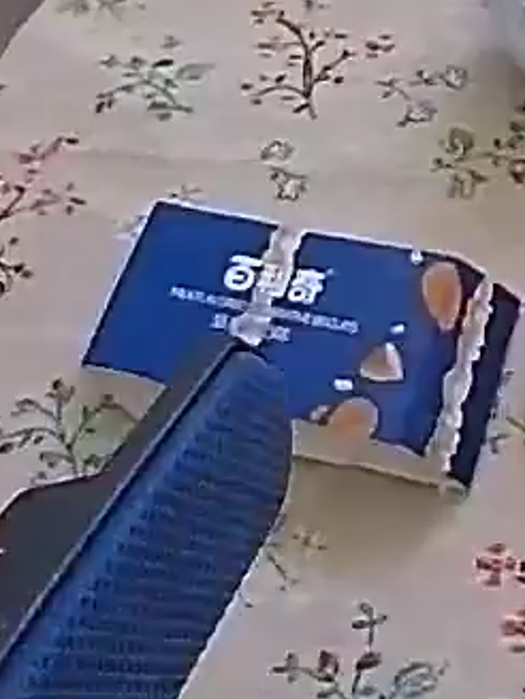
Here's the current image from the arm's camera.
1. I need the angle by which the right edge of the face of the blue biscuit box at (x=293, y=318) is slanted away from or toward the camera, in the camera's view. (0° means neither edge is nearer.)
17° toward.
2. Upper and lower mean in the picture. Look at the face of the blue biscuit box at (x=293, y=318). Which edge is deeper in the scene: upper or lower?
Upper.
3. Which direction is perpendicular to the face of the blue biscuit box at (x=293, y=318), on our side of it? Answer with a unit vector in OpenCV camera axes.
x=-0.27, y=-0.52, z=-0.81
